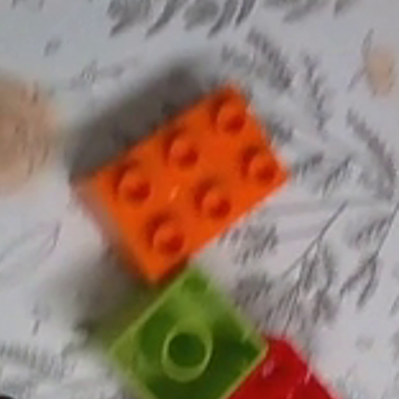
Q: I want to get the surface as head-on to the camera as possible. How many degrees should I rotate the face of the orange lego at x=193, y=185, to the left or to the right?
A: turn it to the left by 22°
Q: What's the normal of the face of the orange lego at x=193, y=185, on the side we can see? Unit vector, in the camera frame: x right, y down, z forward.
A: (0.38, -0.03, -0.92)
